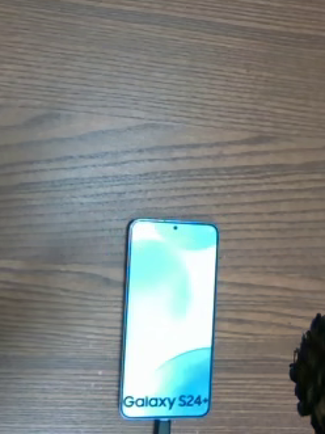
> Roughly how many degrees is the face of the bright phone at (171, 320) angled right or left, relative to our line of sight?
18° right
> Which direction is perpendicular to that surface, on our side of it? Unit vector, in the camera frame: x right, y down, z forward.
(0.28, 0.02, -0.96)
